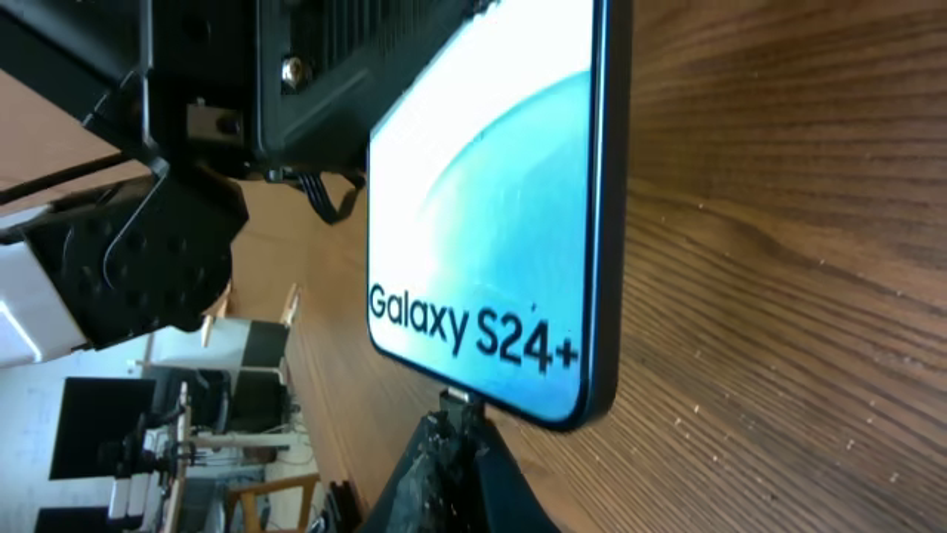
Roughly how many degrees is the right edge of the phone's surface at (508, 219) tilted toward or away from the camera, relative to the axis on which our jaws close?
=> 50 degrees toward the camera
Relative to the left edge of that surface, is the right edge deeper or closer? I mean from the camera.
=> closer
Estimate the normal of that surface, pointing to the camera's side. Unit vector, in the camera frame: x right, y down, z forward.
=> (-0.77, 0.02, -0.64)
